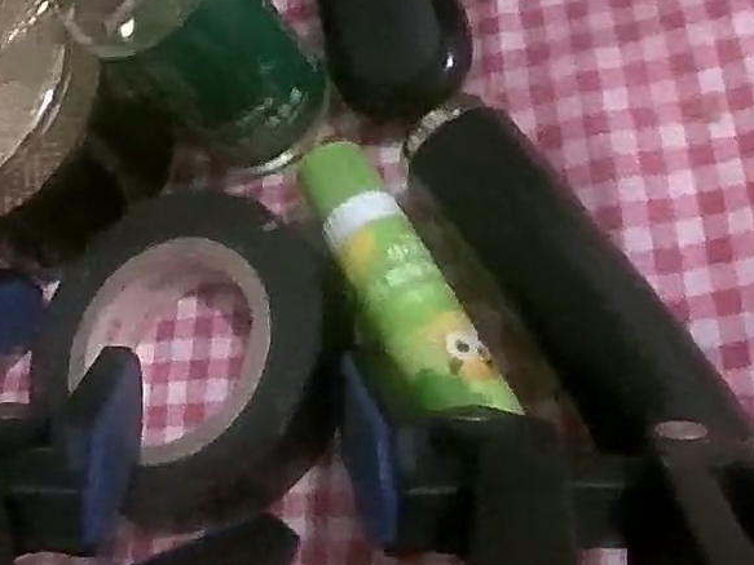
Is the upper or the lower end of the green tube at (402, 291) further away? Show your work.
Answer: Ends: lower (488, 432); upper (314, 149)
Axis, upper to lower (right, down, forward): x=0.45, y=0.75, z=-0.48
Result: The upper end
